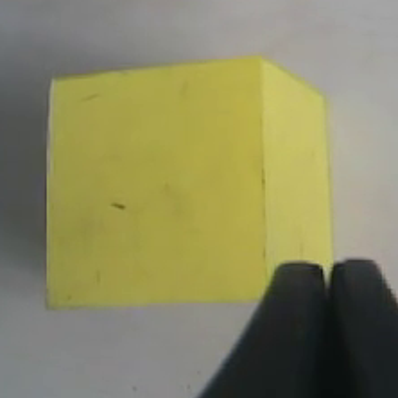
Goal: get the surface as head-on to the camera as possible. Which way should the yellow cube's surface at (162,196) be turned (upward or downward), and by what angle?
Turn it 5 degrees downward
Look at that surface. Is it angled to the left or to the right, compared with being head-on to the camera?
To the left
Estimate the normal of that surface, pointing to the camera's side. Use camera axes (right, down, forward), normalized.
[-0.42, -0.07, -0.90]
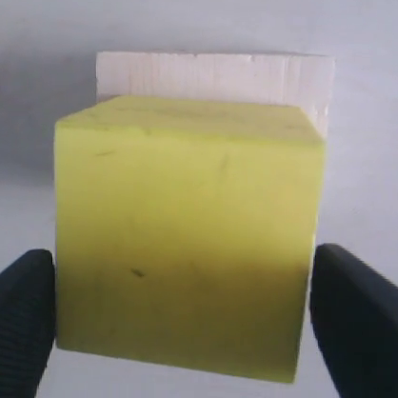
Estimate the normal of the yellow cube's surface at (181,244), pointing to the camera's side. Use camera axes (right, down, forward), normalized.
[-0.09, 0.29, -0.95]
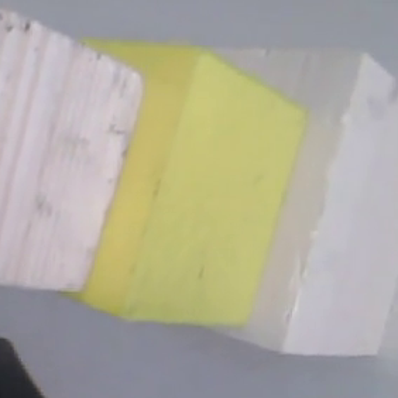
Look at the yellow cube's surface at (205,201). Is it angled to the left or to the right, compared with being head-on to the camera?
To the right
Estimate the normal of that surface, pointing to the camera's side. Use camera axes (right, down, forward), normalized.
[0.82, 0.21, -0.53]
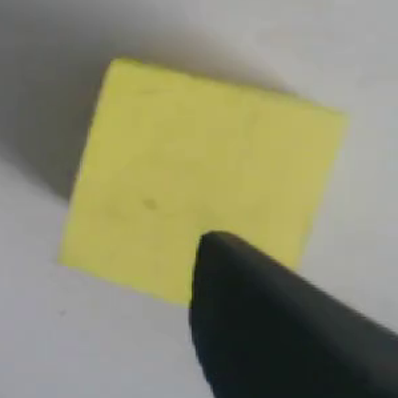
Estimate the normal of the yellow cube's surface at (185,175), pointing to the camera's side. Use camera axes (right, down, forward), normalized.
[-0.01, 0.20, -0.98]
